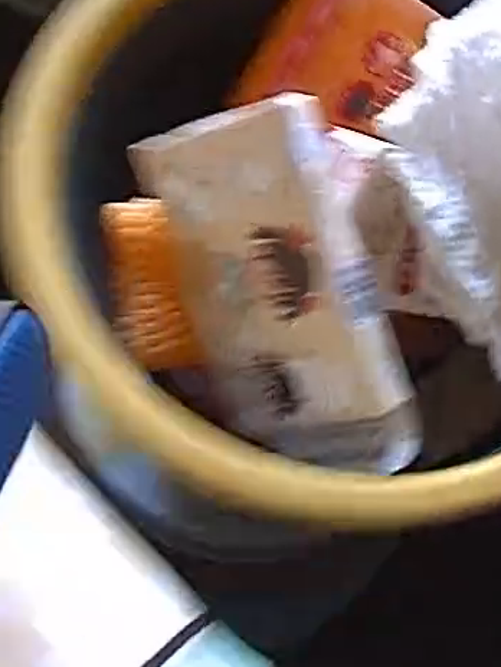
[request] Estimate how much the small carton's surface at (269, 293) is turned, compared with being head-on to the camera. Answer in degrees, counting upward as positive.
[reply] -14
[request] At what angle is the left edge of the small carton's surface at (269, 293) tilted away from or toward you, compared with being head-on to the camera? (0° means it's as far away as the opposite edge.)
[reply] Away from me by 26 degrees.
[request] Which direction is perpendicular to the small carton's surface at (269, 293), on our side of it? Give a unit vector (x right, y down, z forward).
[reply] [-0.44, 0.27, -0.86]
